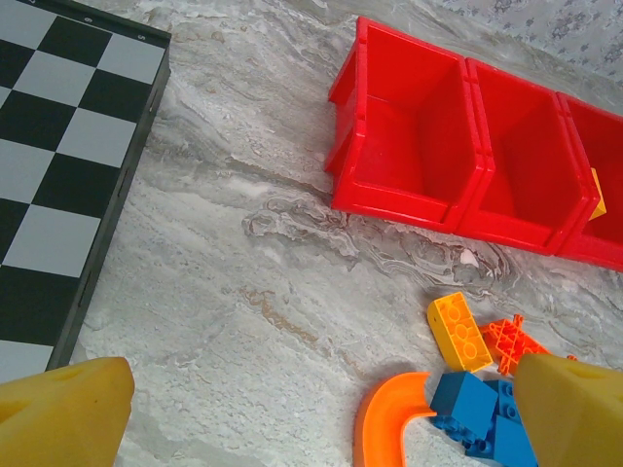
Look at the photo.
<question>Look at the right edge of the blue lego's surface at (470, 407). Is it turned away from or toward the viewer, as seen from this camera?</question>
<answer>Away.</answer>
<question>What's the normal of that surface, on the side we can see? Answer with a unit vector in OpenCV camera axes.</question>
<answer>x=0.26, y=-0.42, z=-0.87</answer>
